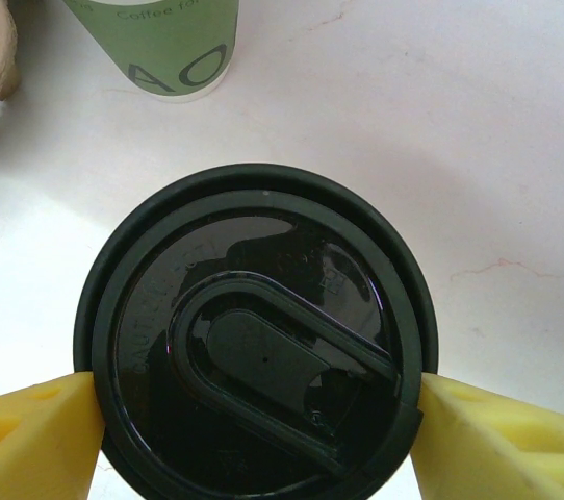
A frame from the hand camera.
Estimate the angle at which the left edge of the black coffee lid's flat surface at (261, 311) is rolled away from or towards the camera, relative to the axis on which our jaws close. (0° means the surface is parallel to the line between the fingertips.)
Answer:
away from the camera by 4 degrees
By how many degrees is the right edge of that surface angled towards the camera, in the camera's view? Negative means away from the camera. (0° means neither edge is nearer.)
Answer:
3
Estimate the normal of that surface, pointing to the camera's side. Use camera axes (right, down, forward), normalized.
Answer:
(0.00, -0.17, -0.99)
